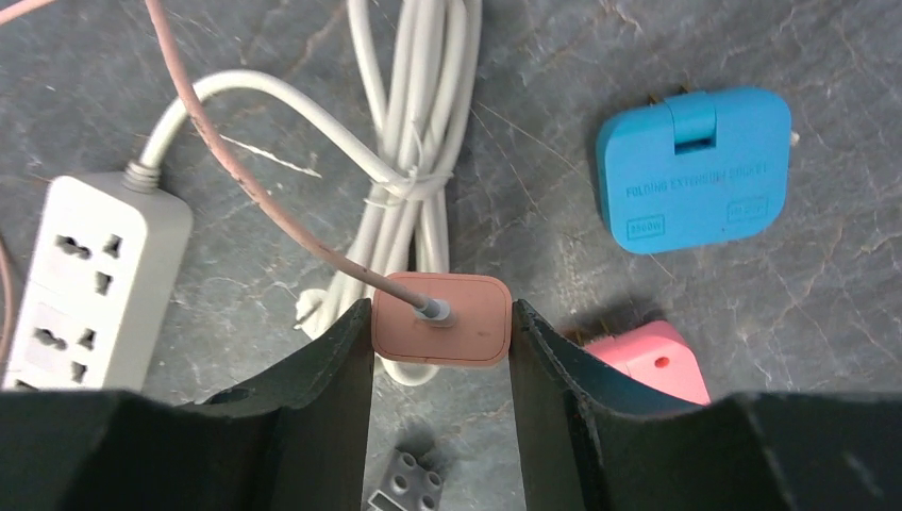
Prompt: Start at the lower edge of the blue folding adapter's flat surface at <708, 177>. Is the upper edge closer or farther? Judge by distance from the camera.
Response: Closer.

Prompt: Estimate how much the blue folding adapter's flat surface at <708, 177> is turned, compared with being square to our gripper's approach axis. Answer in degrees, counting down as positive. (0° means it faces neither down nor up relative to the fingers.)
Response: -25

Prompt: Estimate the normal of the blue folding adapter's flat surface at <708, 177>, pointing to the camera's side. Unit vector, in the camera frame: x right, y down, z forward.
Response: [-0.09, 0.44, -0.89]

